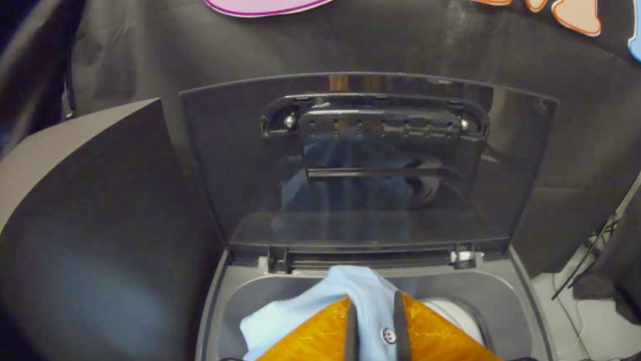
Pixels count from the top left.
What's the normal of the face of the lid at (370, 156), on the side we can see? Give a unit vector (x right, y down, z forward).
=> (-0.10, 0.54, -0.83)
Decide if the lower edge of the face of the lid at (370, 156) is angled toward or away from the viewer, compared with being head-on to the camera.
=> Away
